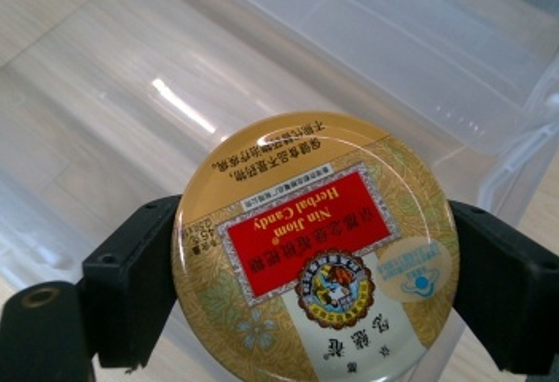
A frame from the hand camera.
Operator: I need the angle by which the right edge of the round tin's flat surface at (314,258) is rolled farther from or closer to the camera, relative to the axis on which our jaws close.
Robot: 0°
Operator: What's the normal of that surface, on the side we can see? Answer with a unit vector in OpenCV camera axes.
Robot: (0.02, -0.20, -0.98)
